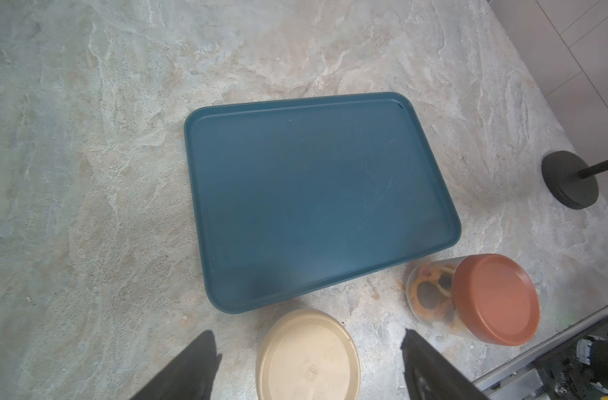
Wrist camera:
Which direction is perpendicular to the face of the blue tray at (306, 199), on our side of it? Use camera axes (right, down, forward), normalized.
x=0.17, y=-0.32, z=-0.93
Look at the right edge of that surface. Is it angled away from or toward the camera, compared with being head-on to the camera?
Away.
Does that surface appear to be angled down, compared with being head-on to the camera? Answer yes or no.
No.
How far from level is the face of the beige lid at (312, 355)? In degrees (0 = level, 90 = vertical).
1 degree.
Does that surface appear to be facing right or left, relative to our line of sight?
Right.
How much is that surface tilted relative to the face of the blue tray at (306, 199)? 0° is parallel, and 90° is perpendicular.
1 degree.
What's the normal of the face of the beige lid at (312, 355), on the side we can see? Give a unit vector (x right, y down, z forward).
x=0.17, y=-0.31, z=-0.93
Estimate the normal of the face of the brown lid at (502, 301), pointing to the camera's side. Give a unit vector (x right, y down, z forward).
x=0.18, y=-0.29, z=-0.94
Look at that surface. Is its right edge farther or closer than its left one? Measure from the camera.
Farther.
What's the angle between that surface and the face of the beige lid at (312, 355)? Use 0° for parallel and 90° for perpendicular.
1 degree.
